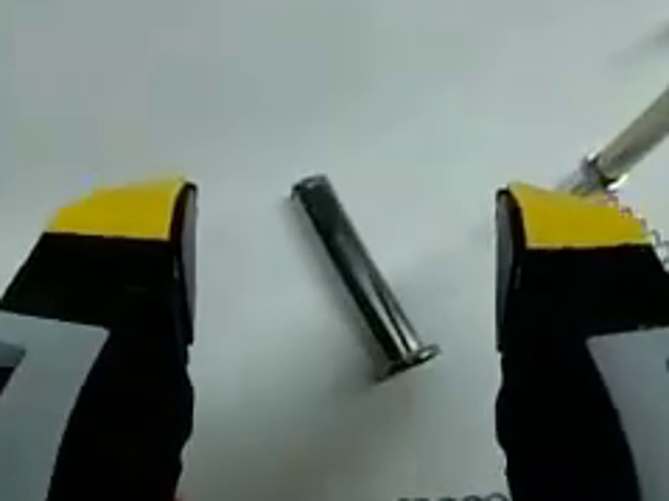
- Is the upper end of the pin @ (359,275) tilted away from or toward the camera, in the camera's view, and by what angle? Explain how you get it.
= Ends: upper (305,179); lower (416,367)
Axis, lower to upper (right, down, forward): (-0.46, -0.88, 0.13)
Result: 4° away from the camera
